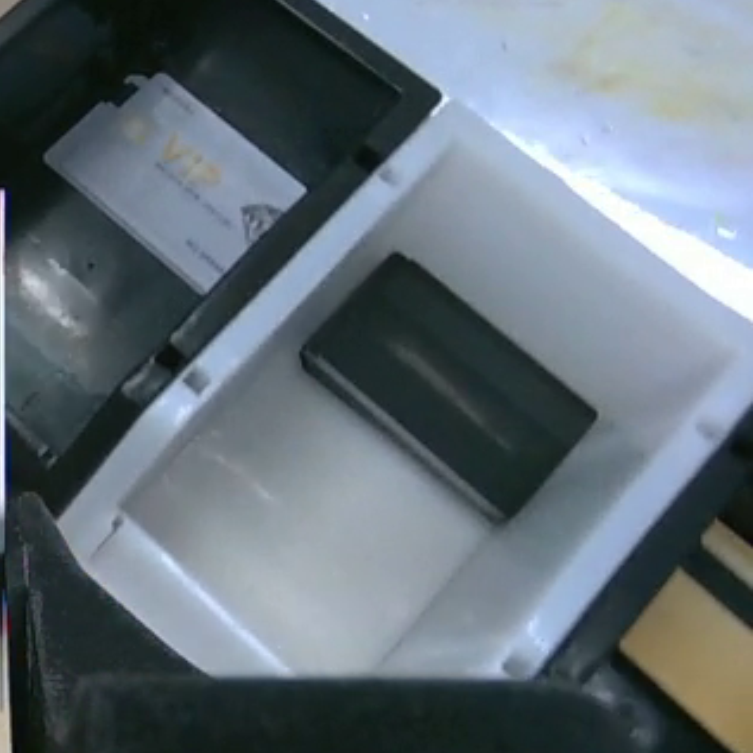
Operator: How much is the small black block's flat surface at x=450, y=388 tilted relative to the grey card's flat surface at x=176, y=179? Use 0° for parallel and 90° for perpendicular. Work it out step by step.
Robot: Normal (right, down, forward): x=0.27, y=-0.27, z=-0.92
Other normal: x=0.32, y=-0.27, z=-0.91
Result: 3 degrees
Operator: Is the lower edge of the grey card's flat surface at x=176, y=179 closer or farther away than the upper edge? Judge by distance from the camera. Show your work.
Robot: Normal (right, down, forward): x=0.32, y=-0.27, z=-0.91
Result: closer
